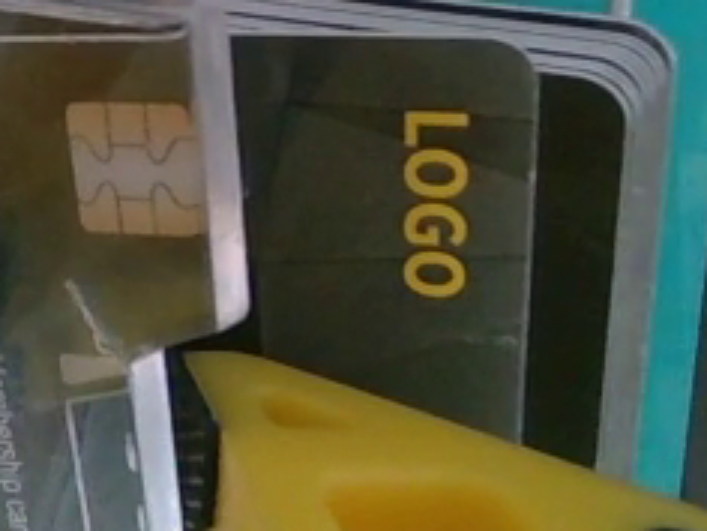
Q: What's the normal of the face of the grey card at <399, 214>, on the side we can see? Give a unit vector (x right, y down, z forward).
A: [-0.03, 0.53, -0.85]
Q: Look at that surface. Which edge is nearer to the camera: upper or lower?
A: upper
